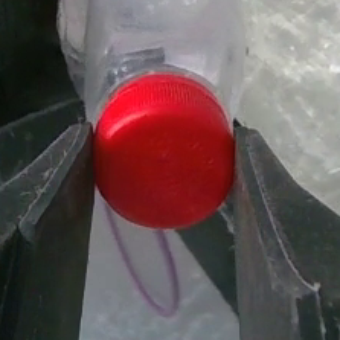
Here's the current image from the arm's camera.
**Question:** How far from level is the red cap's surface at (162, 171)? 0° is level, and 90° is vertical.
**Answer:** 50 degrees

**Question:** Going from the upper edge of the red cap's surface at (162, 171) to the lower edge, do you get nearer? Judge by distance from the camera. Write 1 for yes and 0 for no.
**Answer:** 0

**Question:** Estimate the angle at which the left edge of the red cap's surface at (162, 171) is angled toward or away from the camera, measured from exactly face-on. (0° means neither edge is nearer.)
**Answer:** 0 degrees

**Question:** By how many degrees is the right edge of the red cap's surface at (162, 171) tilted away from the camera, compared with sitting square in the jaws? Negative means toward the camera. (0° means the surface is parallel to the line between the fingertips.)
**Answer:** 3

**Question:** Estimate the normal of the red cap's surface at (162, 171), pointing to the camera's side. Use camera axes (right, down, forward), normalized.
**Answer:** x=0.01, y=0.47, z=-0.88

